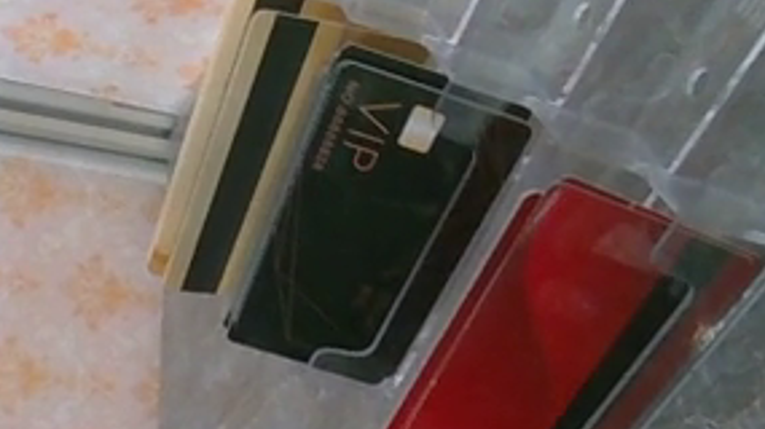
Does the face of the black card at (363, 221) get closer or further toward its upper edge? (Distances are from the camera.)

closer

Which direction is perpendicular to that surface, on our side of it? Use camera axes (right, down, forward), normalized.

x=0.04, y=0.45, z=-0.89

